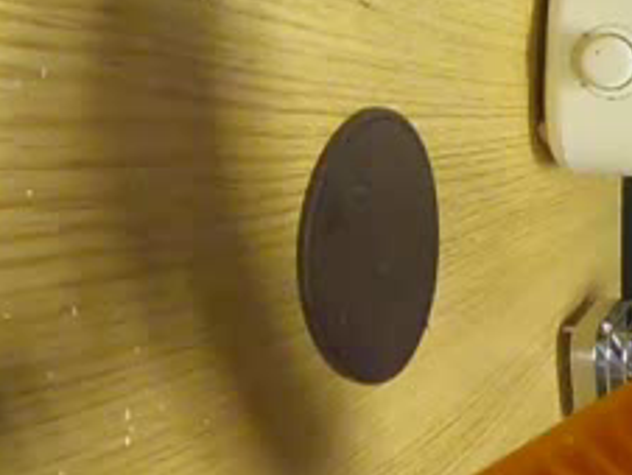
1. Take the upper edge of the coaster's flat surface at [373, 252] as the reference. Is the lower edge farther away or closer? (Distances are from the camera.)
Farther away
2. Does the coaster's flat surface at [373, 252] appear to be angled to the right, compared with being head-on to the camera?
Yes
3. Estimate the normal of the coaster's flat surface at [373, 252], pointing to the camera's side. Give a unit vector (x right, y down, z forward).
(0.85, 0.12, -0.51)
